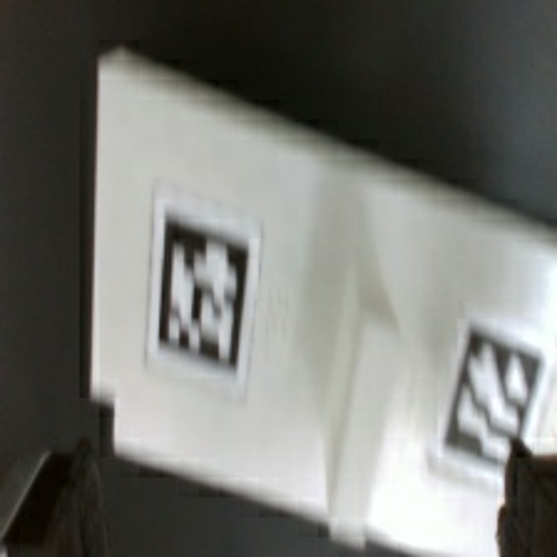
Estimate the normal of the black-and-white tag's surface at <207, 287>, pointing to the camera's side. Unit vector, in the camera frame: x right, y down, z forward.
x=-0.02, y=0.36, z=-0.93
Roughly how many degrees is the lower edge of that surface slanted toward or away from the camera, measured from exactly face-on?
Away by 22 degrees
